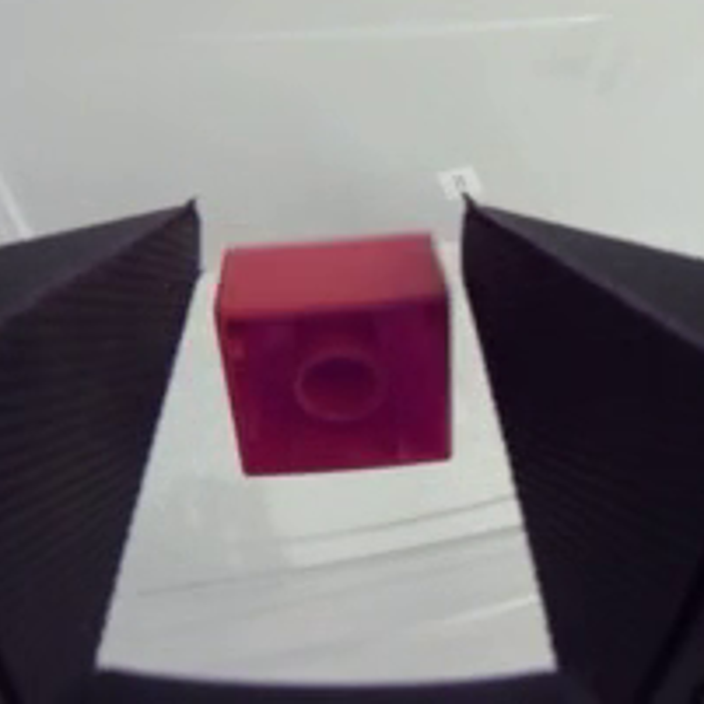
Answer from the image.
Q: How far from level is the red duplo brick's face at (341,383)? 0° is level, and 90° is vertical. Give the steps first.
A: Normal (right, down, forward): x=0.05, y=0.52, z=-0.85
Up: x=0.17, y=-0.26, z=-0.95
Result: 47°
